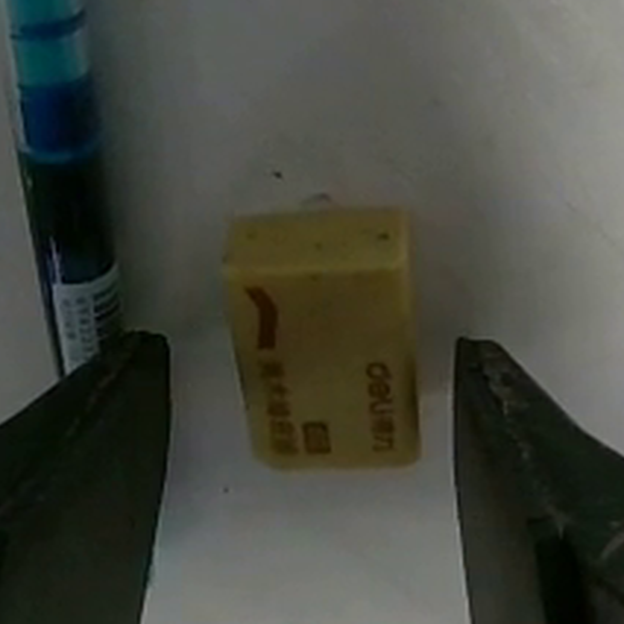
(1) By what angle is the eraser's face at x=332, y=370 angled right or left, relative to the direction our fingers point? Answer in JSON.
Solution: {"direction": "none", "degrees": 0}
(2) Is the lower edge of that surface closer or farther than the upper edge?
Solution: farther
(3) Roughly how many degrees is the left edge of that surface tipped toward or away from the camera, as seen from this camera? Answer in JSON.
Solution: {"direction": "away", "degrees": 1}
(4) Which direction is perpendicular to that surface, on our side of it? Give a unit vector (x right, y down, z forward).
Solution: [-0.03, 0.61, -0.79]
